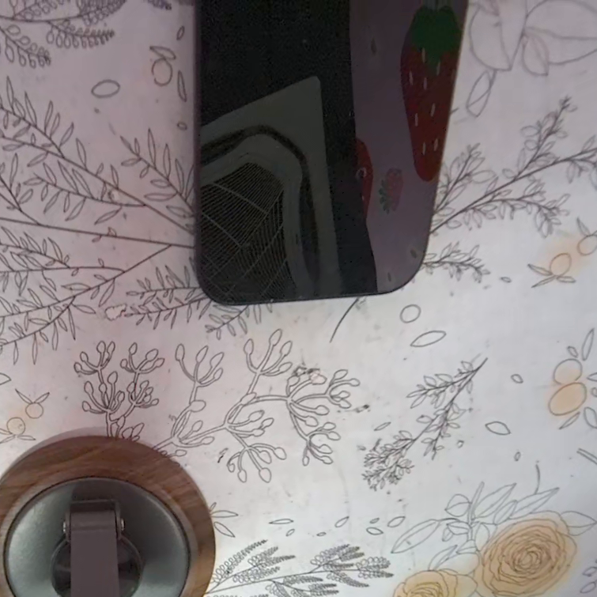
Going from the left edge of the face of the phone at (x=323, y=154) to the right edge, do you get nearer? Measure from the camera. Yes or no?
No.
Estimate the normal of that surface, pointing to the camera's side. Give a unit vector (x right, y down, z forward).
(0.28, 0.17, -0.95)
